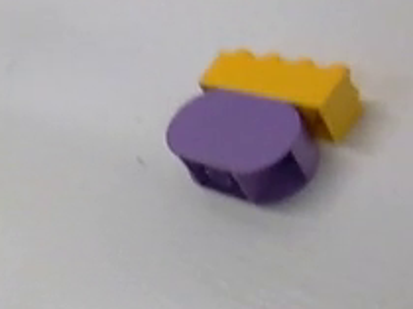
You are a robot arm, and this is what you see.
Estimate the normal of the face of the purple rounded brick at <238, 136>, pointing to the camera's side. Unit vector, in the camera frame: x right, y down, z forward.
[-0.37, -0.51, -0.78]

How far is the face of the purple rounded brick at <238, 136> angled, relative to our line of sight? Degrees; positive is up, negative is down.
34

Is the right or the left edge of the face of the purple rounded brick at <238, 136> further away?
The left edge

